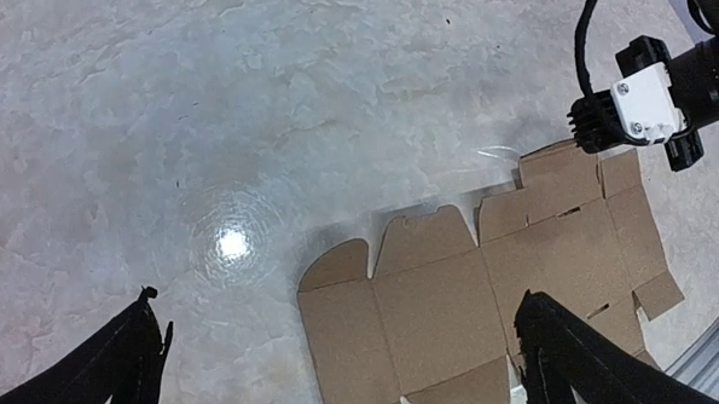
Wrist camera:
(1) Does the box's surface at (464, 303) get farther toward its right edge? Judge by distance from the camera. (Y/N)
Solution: Y
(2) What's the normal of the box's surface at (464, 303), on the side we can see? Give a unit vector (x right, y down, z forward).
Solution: [0.22, -0.26, -0.94]
